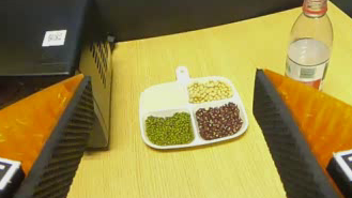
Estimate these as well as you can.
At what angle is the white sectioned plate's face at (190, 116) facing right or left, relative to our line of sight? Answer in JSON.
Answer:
{"direction": "left", "degrees": 8}
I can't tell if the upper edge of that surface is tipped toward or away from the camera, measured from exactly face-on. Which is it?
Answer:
Away.
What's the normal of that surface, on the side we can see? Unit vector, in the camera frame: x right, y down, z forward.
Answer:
(-0.14, -0.63, -0.77)
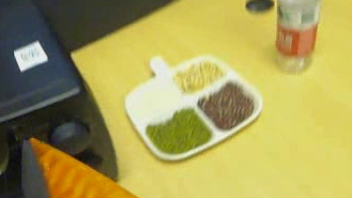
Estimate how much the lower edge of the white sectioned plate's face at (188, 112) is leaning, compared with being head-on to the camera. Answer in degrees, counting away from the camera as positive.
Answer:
-37
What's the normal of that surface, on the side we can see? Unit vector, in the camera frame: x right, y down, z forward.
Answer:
(-0.09, -0.63, -0.77)
